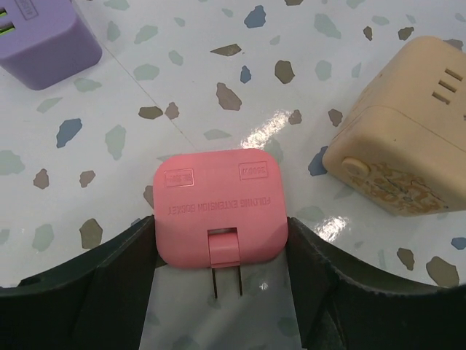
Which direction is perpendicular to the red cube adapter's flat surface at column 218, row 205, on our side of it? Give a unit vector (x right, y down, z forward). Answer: [0.02, -0.21, -0.98]
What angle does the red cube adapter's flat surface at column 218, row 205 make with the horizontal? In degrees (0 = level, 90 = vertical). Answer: 1°
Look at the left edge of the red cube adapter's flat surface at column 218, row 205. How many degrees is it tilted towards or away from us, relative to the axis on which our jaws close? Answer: Towards by 1°
